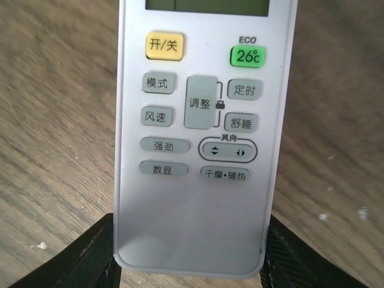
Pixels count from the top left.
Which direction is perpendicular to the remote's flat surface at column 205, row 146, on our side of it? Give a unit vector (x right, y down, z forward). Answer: [-0.01, 0.13, -0.99]
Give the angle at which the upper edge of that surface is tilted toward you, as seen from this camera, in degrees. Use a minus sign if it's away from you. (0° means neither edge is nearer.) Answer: 8
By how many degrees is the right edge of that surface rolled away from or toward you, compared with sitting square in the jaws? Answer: 0 degrees
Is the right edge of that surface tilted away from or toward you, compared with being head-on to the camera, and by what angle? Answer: 3 degrees away
